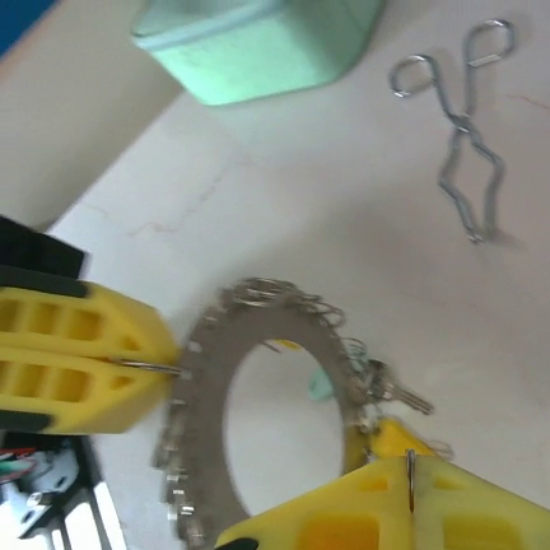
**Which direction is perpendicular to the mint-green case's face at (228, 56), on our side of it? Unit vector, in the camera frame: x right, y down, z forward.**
(-0.36, 0.88, -0.30)

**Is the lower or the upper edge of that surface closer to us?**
upper

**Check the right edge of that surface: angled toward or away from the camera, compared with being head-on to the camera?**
toward

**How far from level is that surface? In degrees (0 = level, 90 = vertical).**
90°

